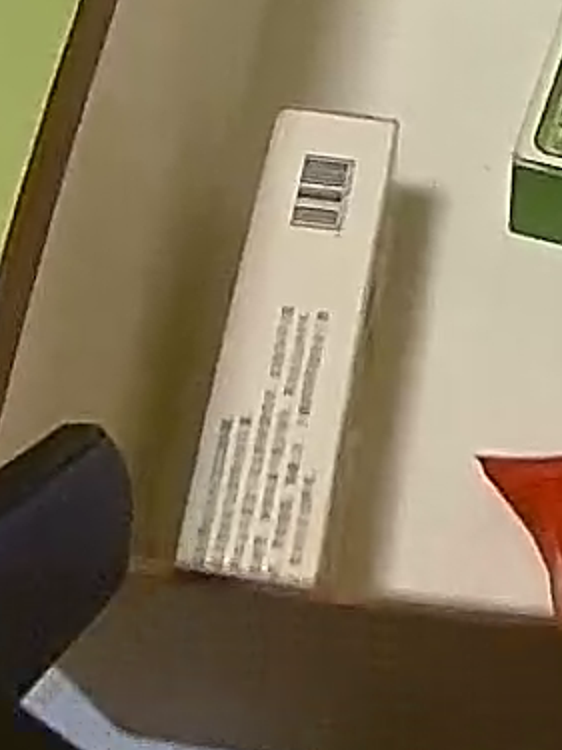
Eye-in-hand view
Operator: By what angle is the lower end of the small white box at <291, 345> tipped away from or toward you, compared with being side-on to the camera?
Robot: 28° toward
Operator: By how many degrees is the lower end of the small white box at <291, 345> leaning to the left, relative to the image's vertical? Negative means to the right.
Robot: 11
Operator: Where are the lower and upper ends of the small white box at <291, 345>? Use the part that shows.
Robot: <246, 581> and <341, 109>
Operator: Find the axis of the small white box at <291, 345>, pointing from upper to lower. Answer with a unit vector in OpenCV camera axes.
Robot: (-0.18, 0.88, -0.43)
